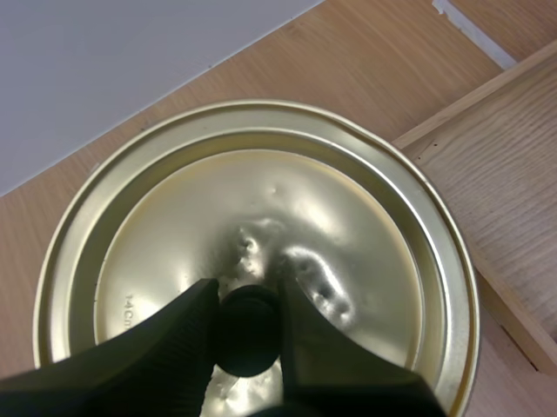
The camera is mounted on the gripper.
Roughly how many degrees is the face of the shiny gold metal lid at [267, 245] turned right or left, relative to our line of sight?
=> 4 degrees left
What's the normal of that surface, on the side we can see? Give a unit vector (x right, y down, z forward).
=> x=-0.04, y=-0.06, z=-1.00
